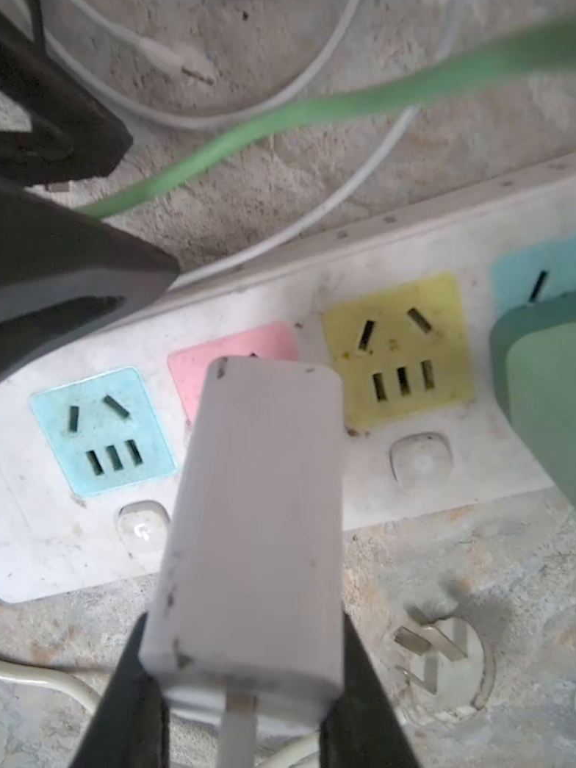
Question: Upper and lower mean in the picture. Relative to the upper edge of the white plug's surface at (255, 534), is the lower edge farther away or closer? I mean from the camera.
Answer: Closer.

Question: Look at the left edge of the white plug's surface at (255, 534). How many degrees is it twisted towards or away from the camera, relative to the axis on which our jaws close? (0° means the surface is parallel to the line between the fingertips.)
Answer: 2 deg towards.

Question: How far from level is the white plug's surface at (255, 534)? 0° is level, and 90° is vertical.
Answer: 64 deg.

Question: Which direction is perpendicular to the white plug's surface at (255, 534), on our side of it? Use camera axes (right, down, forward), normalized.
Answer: (0.11, -0.63, -0.77)

